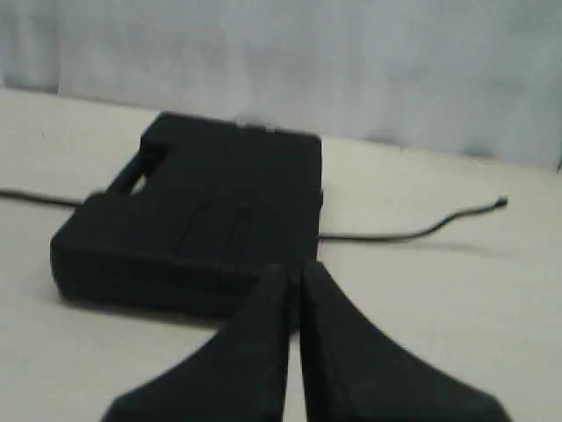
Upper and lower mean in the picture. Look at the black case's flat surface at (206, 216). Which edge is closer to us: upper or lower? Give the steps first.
Normal (right, down, forward): (0.11, -0.82, -0.57)
Result: lower

